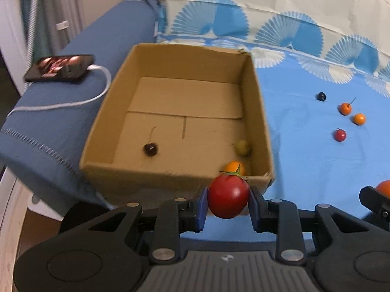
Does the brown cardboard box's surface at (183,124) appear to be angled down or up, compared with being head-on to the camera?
up
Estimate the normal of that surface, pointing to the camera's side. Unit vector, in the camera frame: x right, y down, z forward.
[0.03, -0.56, -0.83]
